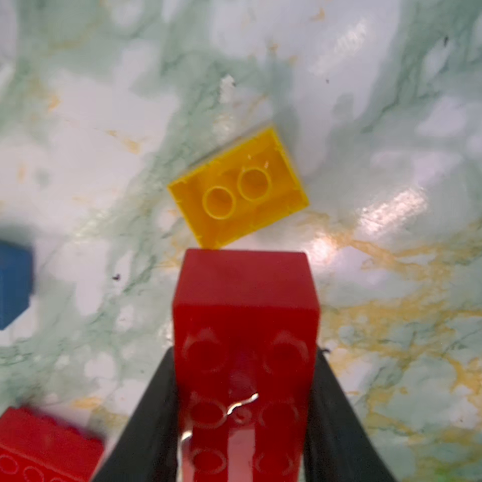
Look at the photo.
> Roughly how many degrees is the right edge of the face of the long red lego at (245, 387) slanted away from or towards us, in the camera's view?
1 deg towards
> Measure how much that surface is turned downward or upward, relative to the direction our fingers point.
12 deg up
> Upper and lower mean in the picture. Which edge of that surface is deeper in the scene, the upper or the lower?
Lower
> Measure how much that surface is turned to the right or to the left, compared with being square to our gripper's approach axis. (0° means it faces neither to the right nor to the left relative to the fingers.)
3 deg left
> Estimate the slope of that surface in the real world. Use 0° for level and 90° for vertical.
6 deg
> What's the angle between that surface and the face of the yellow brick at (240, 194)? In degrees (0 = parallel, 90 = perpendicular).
7 deg
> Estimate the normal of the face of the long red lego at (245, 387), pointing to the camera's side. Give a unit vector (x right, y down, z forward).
[-0.02, 0.43, -0.90]
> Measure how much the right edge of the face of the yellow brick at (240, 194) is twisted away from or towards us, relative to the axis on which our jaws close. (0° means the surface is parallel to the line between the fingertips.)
10 deg towards
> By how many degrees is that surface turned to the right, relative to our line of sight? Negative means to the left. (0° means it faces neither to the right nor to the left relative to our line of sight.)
-8
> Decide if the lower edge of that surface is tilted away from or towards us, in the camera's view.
Away
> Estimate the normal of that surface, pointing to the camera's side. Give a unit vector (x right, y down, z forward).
[-0.14, 0.41, -0.90]
